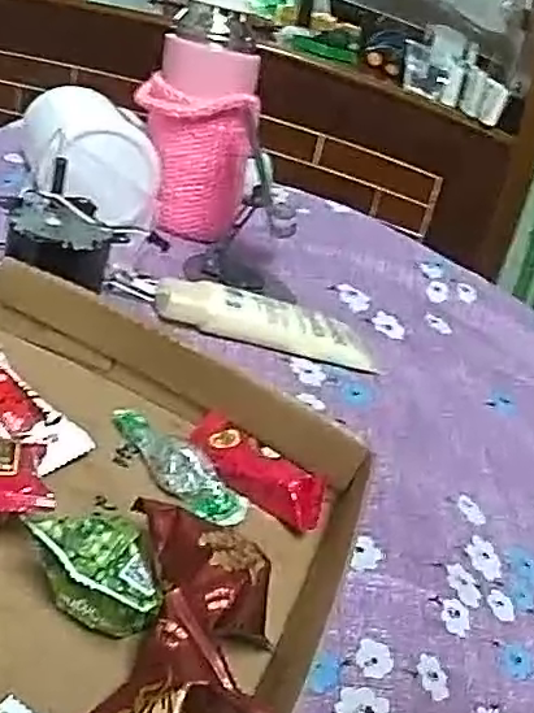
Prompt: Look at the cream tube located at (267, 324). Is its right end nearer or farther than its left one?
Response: Farther.

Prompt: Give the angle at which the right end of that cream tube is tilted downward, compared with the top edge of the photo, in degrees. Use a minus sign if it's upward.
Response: 16

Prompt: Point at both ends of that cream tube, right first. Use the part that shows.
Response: (378, 358) and (153, 295)

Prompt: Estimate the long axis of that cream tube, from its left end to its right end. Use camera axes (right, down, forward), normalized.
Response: x=0.90, y=0.21, z=0.39

